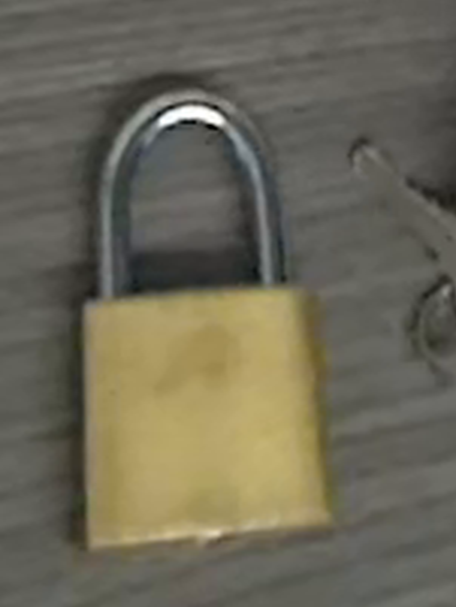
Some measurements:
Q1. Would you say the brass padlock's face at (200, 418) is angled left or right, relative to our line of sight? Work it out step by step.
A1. Normal (right, down, forward): [0.24, -0.13, -0.96]
Result: Right

